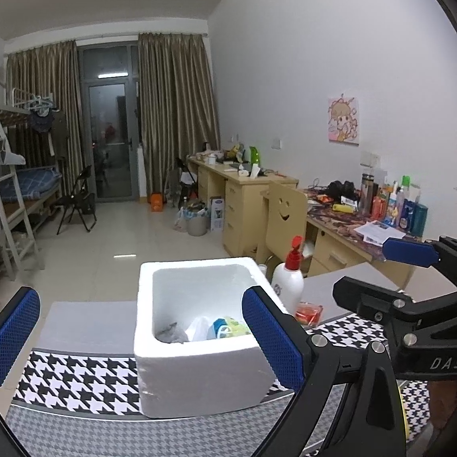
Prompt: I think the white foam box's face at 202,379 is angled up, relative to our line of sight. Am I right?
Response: No.

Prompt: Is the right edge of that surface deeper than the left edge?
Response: Yes.

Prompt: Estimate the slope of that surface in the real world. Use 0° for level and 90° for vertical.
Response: 89°.

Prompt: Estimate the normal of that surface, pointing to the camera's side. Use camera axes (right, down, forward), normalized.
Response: x=0.28, y=0.38, z=-0.88

